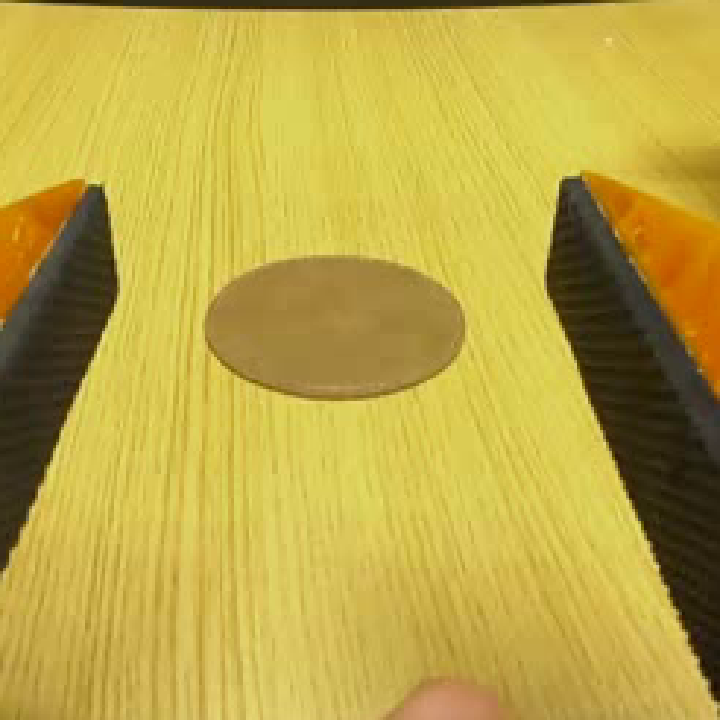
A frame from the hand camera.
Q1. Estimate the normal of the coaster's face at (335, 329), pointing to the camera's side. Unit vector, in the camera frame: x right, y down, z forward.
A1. [0.02, -0.71, -0.70]

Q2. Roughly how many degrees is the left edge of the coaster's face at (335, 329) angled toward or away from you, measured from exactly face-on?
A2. toward by 1 deg

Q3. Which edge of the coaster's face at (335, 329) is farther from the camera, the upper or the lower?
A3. upper

